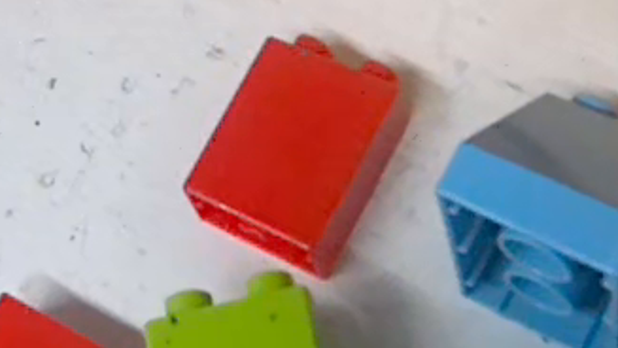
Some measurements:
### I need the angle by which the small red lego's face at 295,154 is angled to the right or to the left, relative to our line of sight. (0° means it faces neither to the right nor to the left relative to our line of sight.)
11 degrees left

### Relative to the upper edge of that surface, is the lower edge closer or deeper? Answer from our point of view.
closer

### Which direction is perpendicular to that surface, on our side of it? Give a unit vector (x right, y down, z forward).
(-0.17, -0.42, -0.89)

